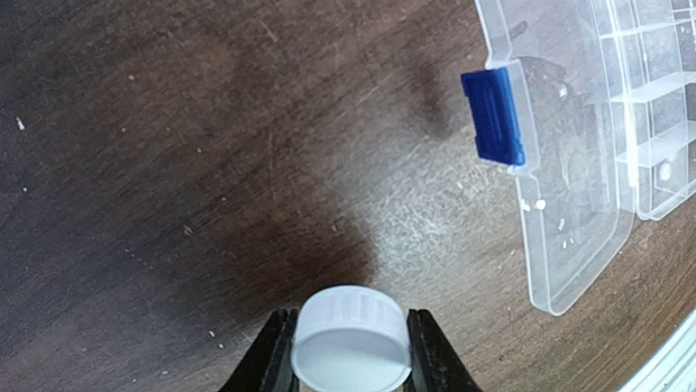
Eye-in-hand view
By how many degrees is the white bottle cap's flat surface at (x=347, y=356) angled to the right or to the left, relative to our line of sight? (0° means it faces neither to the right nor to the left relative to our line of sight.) Left by 3°
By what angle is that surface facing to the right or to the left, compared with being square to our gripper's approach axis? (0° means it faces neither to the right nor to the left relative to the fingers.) Left by 2°
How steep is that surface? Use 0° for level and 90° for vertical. 13°
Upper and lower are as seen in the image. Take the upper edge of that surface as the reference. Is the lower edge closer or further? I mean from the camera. Further
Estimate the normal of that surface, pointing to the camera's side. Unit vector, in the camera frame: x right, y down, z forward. [-0.04, 0.36, -0.93]
